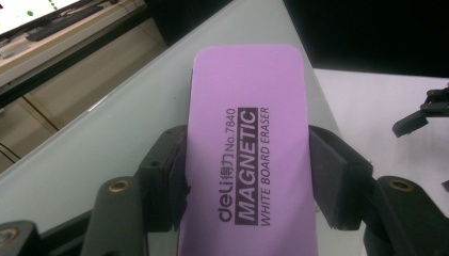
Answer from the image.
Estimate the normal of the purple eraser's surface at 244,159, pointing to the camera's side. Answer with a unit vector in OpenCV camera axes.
x=0.02, y=-0.25, z=-0.97
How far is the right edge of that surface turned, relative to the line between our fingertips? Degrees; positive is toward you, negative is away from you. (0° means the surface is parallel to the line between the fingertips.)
-1
